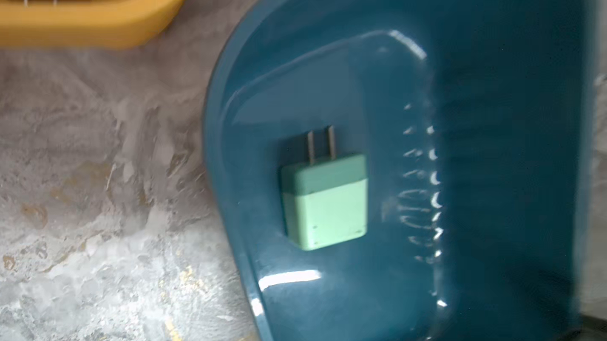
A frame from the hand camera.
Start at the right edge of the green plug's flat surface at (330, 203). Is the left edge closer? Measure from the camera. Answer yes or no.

yes

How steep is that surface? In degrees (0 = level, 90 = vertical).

7°

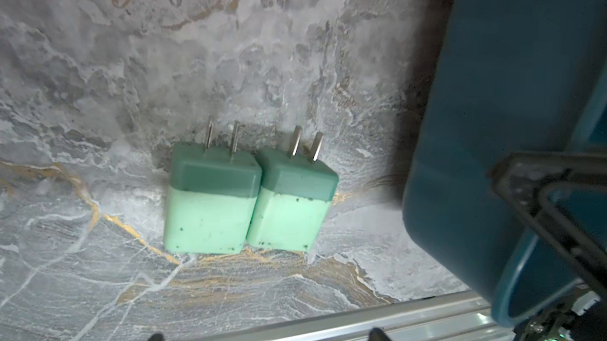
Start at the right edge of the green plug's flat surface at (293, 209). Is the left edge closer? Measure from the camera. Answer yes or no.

yes

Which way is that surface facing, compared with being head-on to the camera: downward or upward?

downward

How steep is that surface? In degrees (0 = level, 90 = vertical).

1°

